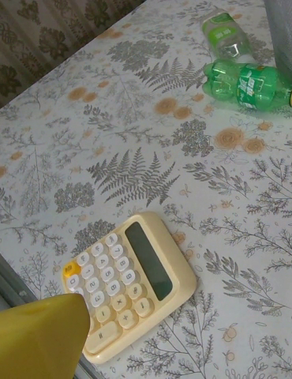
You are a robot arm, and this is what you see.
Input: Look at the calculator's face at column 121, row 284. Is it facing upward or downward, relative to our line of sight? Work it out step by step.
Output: Normal (right, down, forward): x=-0.41, y=-0.56, z=-0.72
Result: Up
